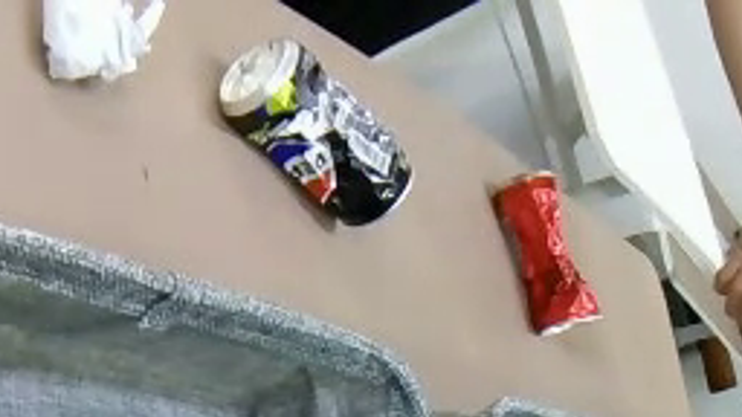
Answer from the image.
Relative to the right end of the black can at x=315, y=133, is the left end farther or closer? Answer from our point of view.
closer
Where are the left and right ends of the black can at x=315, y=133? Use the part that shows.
x=239, y=58 and x=390, y=209
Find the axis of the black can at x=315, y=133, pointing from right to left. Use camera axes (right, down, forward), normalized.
x=-0.58, y=-0.61, z=-0.54
